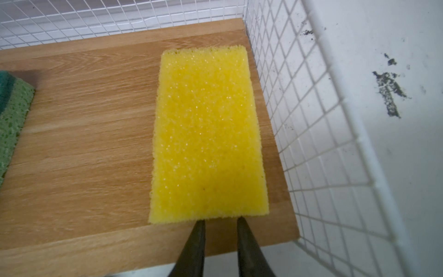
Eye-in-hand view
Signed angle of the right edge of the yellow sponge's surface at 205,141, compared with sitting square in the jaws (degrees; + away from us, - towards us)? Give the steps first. Normal (right, down, forward): (-0.05, -0.31, -0.95)
Line between the fingertips: (1.00, 0.00, 0.01)
Result: -3
